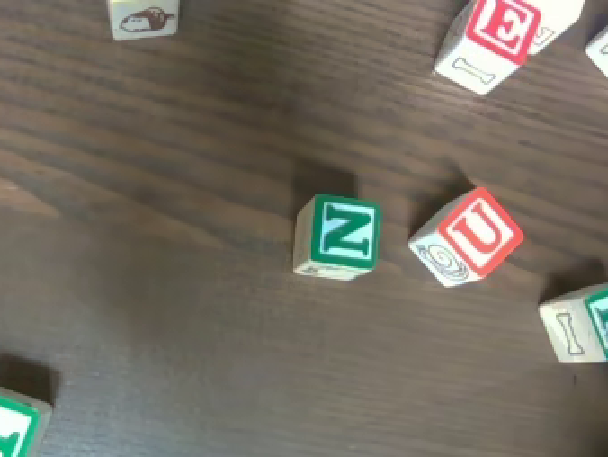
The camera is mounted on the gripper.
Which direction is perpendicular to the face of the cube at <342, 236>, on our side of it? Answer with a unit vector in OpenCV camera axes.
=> x=0.23, y=-0.23, z=-0.95
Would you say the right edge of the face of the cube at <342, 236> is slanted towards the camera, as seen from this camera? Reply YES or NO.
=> NO
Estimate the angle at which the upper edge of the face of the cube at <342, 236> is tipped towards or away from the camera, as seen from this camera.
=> 13 degrees away from the camera
